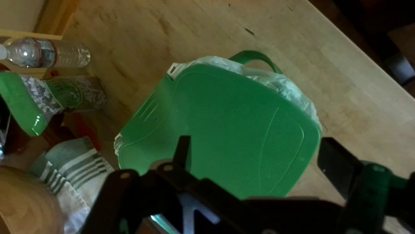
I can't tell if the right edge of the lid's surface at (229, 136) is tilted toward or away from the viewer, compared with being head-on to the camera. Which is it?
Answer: toward the viewer
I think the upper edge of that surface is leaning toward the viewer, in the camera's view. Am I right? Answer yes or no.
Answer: yes
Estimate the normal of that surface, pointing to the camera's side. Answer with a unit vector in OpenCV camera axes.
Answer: (-0.30, 0.20, -0.93)
